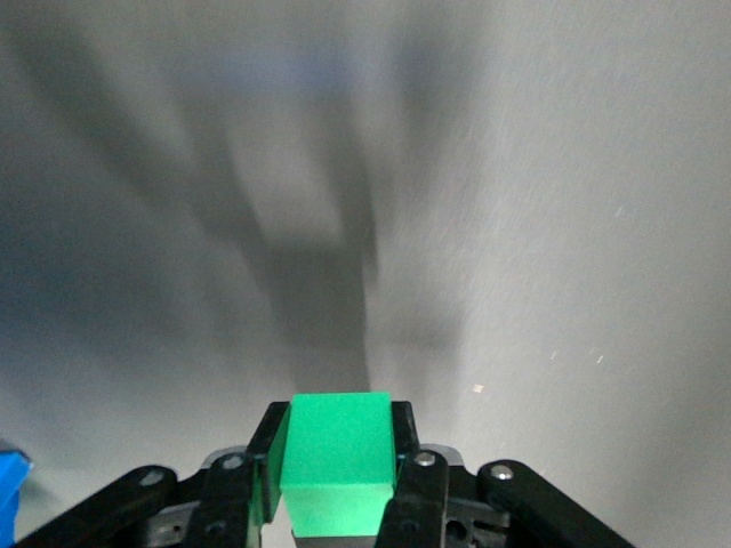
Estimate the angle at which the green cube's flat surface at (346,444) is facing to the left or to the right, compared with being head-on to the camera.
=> 5° to the left
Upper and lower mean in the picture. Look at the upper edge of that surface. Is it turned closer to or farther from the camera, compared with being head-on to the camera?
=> Farther from the camera
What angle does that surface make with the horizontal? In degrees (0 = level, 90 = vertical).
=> 86°
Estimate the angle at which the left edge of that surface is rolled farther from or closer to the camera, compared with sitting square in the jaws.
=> 1° farther from the camera
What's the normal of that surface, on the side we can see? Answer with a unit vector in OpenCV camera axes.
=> [-0.04, -0.77, -0.64]
